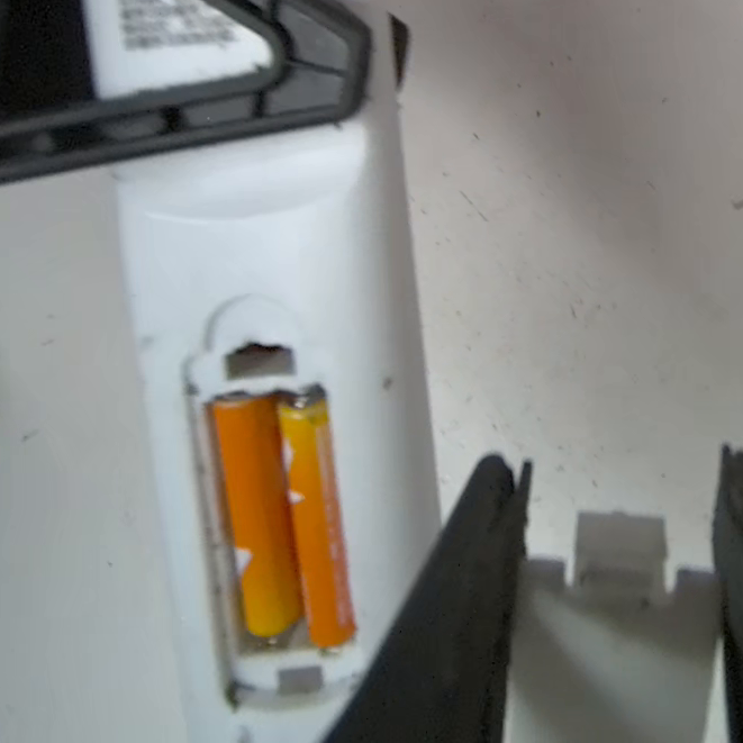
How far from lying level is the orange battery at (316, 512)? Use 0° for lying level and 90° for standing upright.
35°
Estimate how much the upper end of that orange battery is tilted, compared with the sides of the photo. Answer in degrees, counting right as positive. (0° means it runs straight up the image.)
-8
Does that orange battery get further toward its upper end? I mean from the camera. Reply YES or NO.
NO
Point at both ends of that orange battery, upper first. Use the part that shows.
(299, 391) and (335, 648)
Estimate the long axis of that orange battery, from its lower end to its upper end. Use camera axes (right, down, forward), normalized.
x=-0.17, y=-0.90, z=-0.41
